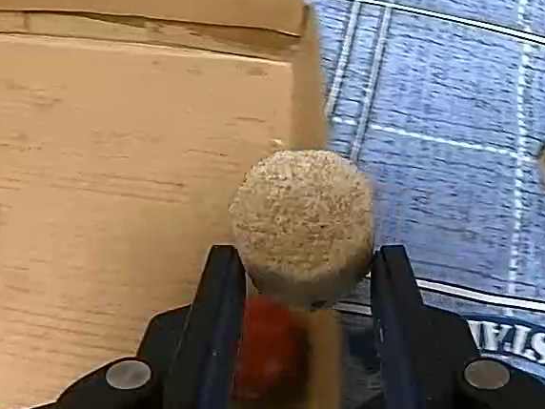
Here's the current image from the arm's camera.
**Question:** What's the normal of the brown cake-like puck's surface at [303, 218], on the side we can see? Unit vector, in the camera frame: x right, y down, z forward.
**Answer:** [-0.13, -0.47, -0.88]

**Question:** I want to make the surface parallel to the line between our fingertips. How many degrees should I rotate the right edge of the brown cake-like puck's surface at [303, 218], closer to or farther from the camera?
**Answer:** Turn it farther from the camera by 5°.

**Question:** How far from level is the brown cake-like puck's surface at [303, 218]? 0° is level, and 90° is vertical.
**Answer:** 12°.

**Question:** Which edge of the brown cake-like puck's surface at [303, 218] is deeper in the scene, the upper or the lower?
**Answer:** The upper edge.

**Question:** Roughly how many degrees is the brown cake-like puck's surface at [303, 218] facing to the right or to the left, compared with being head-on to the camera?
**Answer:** To the left by 5°.

